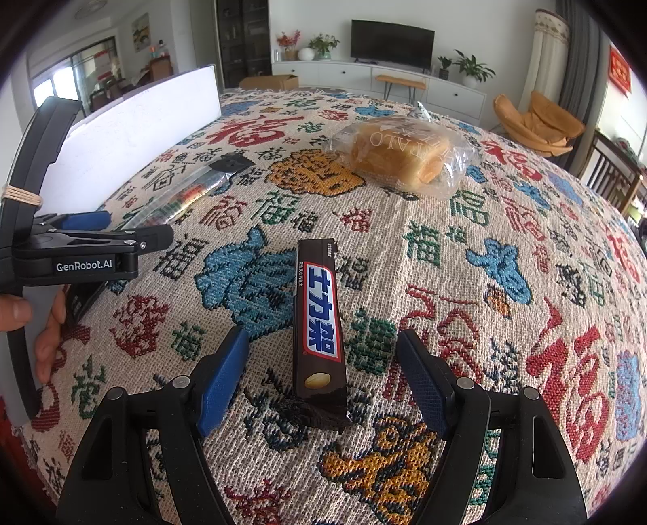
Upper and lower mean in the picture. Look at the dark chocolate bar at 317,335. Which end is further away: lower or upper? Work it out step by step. Ends: upper 312,239; lower 322,429
Axis, lower to upper (right, down, forward): [-0.06, -0.77, 0.64]
Result: The upper end
